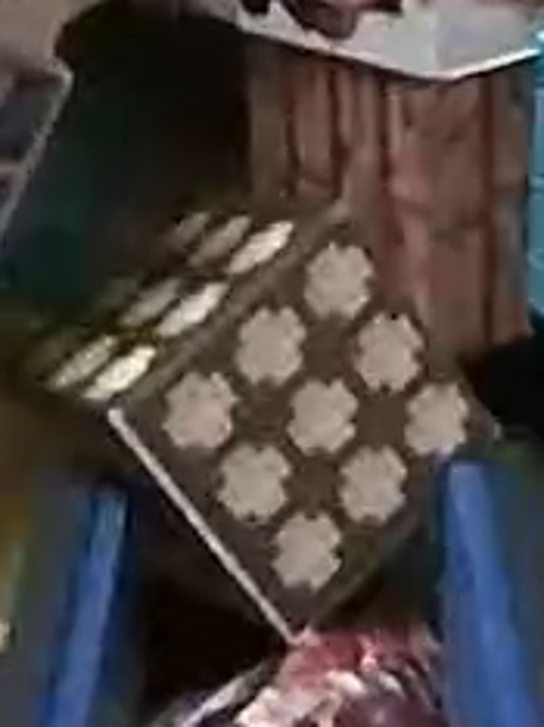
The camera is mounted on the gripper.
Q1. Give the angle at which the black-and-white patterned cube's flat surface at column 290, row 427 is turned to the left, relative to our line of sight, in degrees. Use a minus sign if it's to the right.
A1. -18

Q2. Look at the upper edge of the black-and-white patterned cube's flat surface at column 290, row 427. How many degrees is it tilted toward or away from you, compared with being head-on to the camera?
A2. Toward by 5 deg

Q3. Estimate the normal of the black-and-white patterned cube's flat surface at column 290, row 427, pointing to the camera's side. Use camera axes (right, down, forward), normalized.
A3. (0.29, 0.05, -0.95)

